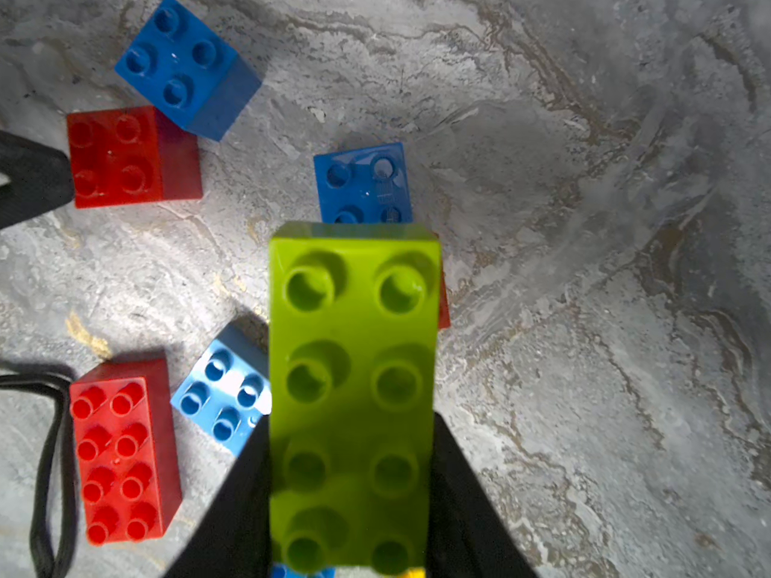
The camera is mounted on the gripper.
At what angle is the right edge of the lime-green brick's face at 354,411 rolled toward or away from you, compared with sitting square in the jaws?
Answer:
0°
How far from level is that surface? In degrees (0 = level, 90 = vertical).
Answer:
2°
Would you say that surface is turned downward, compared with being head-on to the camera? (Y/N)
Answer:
Y
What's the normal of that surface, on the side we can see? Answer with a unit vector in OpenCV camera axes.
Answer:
(0.07, 0.25, -0.97)
